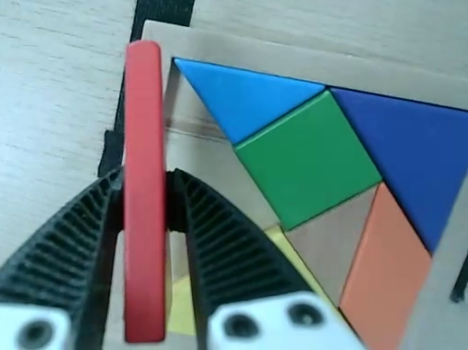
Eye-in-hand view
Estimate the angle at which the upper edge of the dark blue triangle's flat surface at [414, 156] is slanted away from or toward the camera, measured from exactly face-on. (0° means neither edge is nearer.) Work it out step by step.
Normal (right, down, forward): [0.02, 0.35, -0.94]
Result: 19° toward
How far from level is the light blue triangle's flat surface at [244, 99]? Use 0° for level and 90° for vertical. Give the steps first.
Normal (right, down, forward): [0.01, 0.29, -0.96]
Up: [0.01, 0.33, -0.95]
Result: 2°
